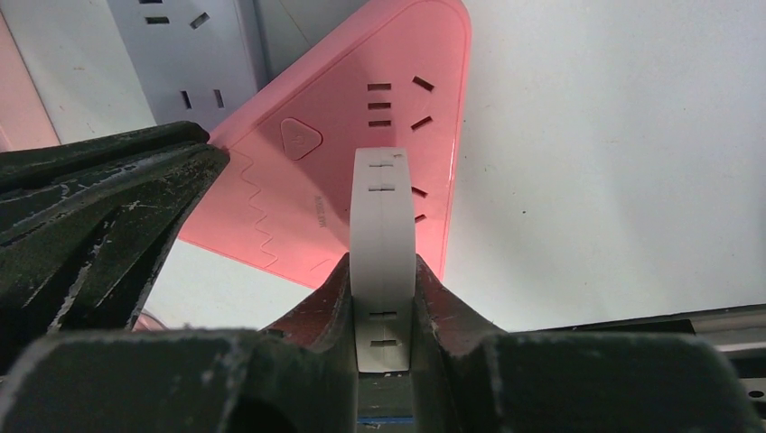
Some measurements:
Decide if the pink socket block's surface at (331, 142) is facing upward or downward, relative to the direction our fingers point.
Up.
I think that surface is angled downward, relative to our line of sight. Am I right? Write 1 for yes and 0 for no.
1
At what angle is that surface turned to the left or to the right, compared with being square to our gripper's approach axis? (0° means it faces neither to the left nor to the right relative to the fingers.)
Right by 3°.
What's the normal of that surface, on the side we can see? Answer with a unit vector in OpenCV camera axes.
[0.05, 0.61, -0.79]
